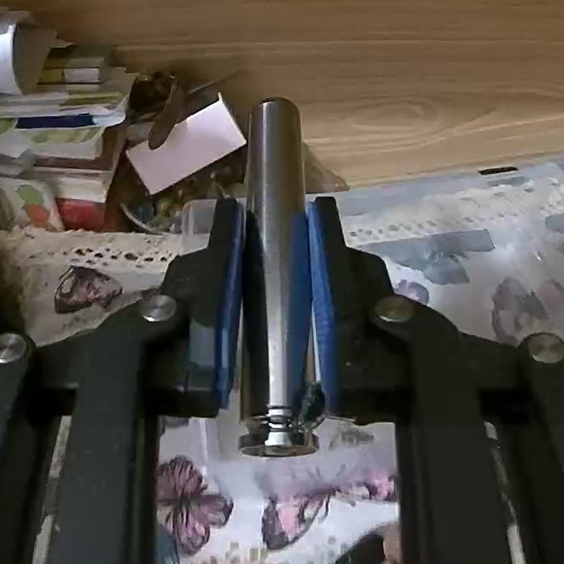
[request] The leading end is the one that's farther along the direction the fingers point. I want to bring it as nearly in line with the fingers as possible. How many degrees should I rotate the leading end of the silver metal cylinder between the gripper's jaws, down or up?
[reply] turn it down by 25 degrees
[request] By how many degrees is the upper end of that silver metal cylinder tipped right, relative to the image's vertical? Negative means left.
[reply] 1
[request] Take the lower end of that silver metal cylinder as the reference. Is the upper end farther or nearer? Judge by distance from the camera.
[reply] farther
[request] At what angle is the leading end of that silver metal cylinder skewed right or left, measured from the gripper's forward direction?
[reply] right by 1 degree
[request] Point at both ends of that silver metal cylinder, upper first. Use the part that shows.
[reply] <277, 98> and <274, 456>
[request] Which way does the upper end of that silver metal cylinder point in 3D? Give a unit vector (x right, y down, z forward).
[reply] (0.00, -0.89, 0.45)
